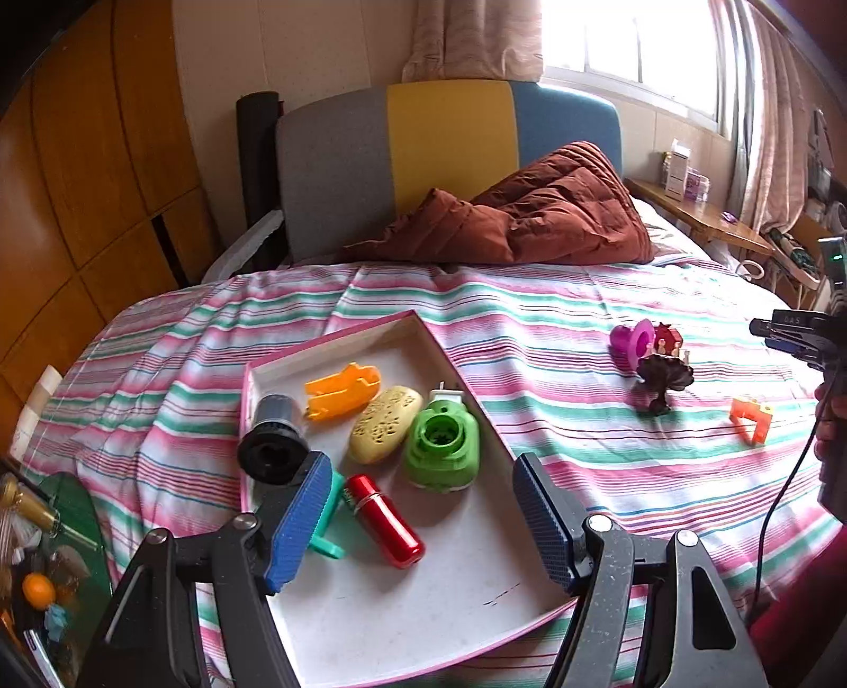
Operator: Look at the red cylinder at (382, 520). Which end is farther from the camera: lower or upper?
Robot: Upper
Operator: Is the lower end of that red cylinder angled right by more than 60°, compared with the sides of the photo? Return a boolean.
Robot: False
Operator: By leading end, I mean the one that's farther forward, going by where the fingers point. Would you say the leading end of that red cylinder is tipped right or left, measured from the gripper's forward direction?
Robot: Left
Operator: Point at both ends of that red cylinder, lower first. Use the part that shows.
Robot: (415, 563) and (352, 476)
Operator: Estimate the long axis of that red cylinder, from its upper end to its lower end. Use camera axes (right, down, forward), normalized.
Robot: (0.60, 0.55, -0.58)
